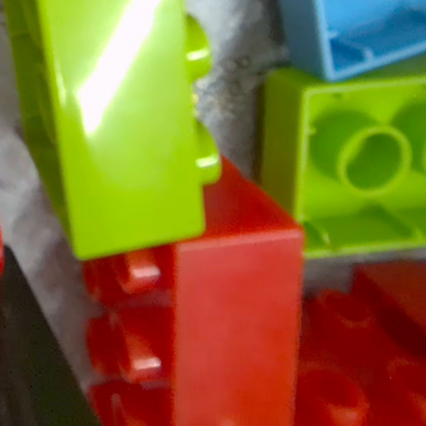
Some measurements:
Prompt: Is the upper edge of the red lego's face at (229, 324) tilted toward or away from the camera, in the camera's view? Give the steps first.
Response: Normal (right, down, forward): (0.43, 0.51, -0.74)
Result: toward the camera

